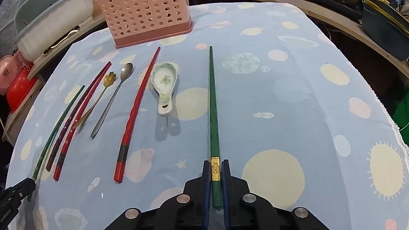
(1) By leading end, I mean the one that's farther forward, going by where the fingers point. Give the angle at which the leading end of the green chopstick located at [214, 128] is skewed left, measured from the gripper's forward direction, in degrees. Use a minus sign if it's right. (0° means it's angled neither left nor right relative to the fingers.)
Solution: 3
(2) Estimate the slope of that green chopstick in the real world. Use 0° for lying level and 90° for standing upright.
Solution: 5°.
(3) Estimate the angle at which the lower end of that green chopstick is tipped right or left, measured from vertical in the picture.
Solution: Right by 2°.
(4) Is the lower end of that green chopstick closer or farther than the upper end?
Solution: Closer.
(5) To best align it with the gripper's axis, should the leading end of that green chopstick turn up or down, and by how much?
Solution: Turn it down by 35°.
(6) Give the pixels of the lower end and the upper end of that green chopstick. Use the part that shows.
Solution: [217, 210] and [210, 45]
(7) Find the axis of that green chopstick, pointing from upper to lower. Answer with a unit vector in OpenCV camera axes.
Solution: (-0.01, 0.72, -0.69)
